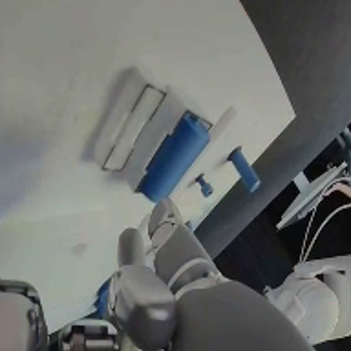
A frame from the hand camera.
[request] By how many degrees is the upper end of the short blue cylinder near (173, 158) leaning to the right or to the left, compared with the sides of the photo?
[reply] 37 deg right
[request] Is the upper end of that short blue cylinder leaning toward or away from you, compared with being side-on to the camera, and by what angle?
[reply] 22 deg toward
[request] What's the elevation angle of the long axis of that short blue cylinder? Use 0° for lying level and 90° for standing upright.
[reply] 2 deg
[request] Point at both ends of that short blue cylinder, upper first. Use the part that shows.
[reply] (202, 121) and (145, 197)
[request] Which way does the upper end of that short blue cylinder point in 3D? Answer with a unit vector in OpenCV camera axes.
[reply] (0.64, -0.66, -0.40)
